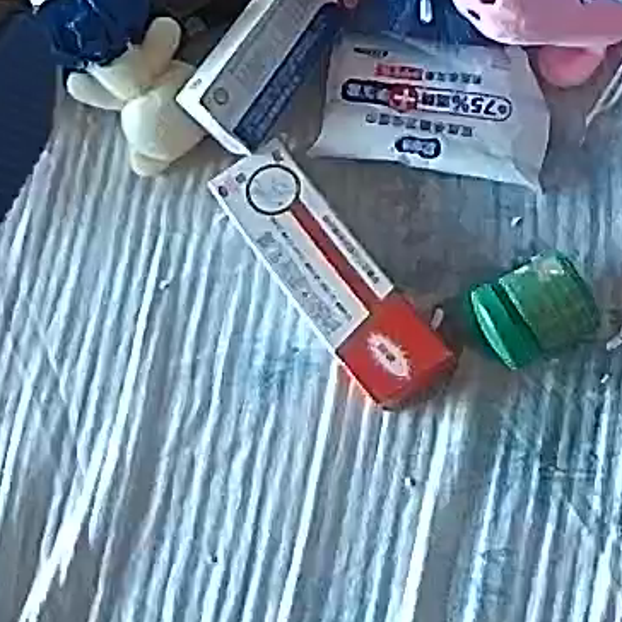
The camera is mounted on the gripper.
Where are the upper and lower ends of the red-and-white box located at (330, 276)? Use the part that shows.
(246, 155) and (420, 393)
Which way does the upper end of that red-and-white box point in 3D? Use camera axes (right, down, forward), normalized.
x=-0.52, y=-0.79, z=0.33
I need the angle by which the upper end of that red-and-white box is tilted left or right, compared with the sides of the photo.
Left by 36 degrees.
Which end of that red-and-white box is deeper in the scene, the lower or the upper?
The upper end.
